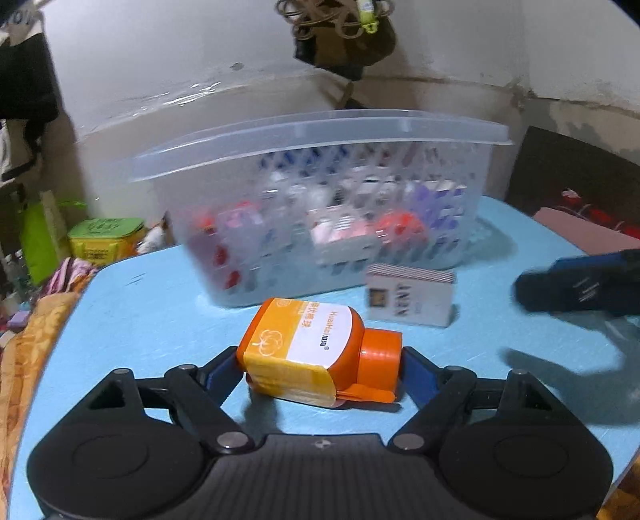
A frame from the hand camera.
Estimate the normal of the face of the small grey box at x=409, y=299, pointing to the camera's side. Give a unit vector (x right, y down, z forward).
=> [-0.29, 0.48, -0.83]
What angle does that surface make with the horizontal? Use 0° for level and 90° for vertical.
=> 88°.
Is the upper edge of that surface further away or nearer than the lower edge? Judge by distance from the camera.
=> Nearer.
